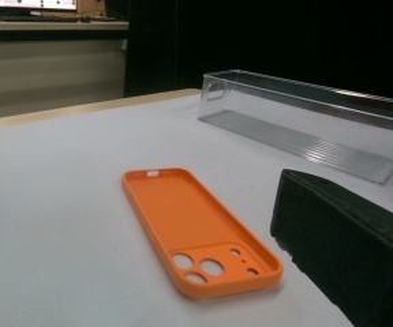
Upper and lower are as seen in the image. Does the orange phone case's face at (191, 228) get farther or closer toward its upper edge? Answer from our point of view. farther
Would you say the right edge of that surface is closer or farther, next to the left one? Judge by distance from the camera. farther
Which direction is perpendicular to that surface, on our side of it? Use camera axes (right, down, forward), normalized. (0.18, -0.87, -0.46)
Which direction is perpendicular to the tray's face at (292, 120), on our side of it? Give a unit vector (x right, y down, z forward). (-0.58, 0.30, -0.75)
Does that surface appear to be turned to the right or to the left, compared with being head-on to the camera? left
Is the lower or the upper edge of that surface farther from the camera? the lower edge
